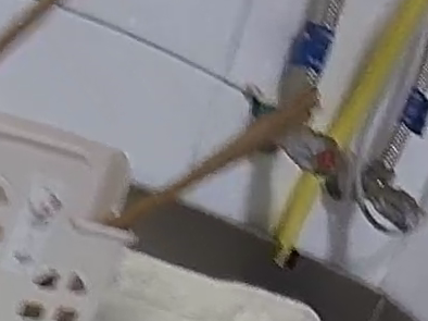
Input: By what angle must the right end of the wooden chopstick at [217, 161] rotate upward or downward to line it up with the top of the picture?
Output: turn it down by 32°
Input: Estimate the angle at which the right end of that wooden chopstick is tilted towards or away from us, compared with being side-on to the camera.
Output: towards by 14°
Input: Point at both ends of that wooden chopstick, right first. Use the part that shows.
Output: [322, 97] and [112, 229]
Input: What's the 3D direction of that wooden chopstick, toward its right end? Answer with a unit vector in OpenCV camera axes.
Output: x=0.81, y=-0.54, z=-0.24
